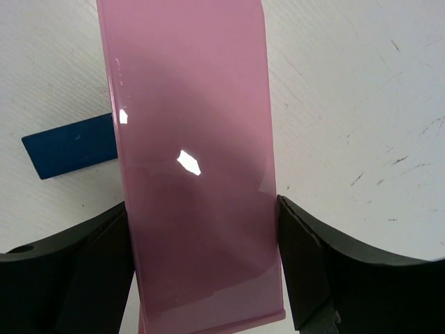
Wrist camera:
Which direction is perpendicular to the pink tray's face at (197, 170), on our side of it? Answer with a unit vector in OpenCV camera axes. (0.27, 0.13, -0.96)
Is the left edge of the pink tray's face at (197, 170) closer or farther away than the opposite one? Closer
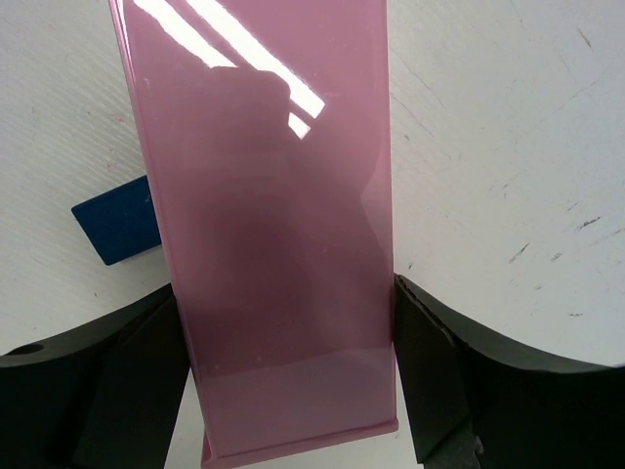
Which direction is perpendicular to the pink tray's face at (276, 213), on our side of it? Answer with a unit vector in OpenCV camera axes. (0.17, 0.27, -0.95)
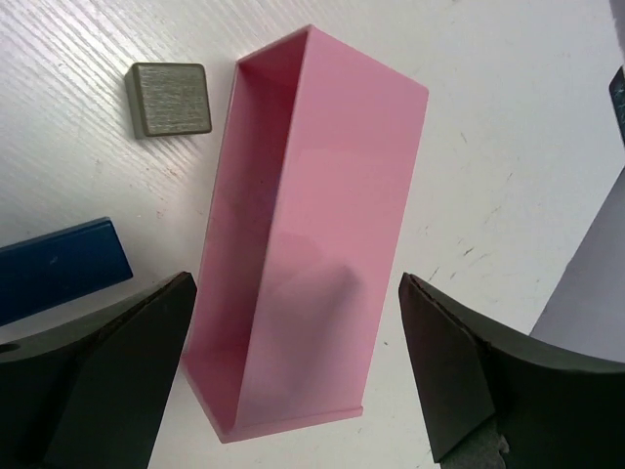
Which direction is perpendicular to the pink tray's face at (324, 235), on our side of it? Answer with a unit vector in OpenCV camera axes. (0.53, 0.18, -0.83)
